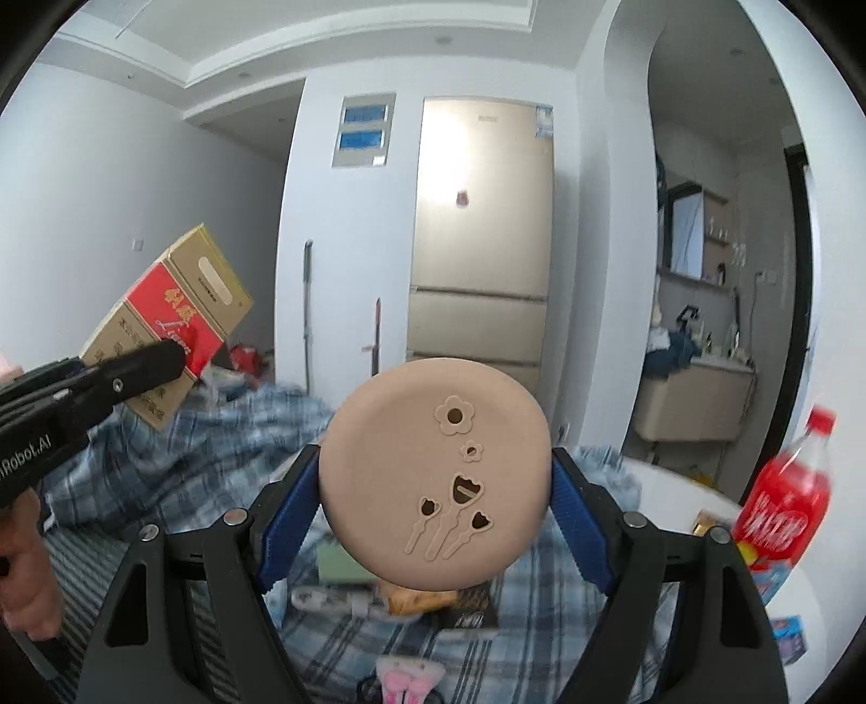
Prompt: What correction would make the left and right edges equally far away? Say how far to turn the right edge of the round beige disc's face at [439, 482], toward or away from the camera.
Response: 0°

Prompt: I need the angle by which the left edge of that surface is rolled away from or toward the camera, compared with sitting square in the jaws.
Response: away from the camera by 1°

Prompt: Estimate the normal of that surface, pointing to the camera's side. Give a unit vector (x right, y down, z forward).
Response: x=-0.01, y=-0.38, z=-0.93

